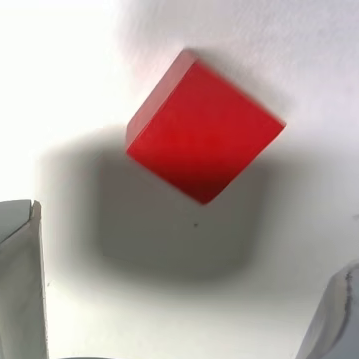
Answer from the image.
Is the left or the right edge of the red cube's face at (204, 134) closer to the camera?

The left edge

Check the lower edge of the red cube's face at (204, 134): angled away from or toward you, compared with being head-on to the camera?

Away from me

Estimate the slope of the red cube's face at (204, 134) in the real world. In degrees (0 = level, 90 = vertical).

1°

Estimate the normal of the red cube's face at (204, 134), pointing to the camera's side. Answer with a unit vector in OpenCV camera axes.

[0.10, 0.37, -0.92]

